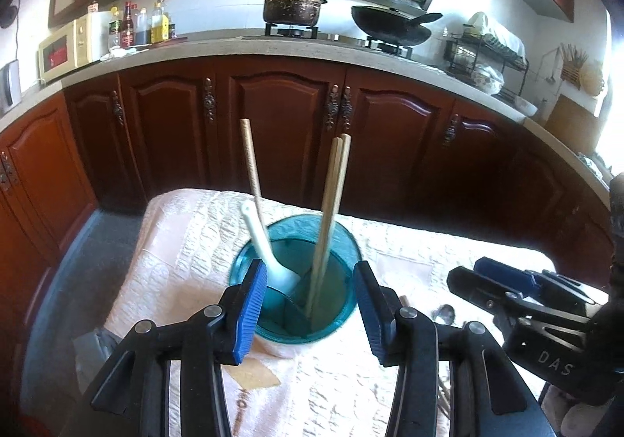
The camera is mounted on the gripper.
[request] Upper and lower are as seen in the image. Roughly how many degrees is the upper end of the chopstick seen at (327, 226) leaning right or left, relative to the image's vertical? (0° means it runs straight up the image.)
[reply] right by 11°
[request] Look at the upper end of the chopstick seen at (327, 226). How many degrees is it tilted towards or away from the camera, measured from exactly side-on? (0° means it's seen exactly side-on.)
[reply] towards the camera by 18°
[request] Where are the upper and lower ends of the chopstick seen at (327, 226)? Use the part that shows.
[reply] (343, 133) and (308, 318)
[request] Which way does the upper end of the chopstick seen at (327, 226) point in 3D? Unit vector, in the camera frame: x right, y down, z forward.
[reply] x=0.16, y=-0.96, z=-0.24
